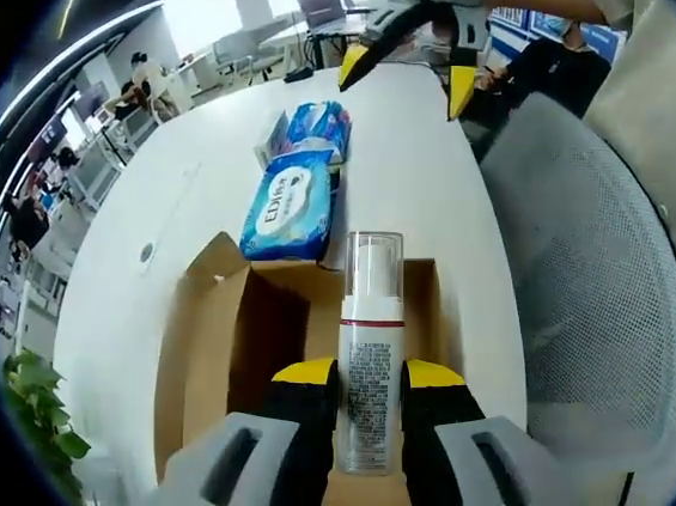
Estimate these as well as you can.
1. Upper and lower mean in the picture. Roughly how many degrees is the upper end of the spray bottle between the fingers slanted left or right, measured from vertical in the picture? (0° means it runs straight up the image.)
2 deg right
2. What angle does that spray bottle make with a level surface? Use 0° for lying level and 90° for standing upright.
12 deg
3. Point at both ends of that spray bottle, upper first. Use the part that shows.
[376, 233] and [366, 474]
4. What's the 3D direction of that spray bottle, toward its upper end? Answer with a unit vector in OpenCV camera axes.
(0.08, -0.95, 0.30)
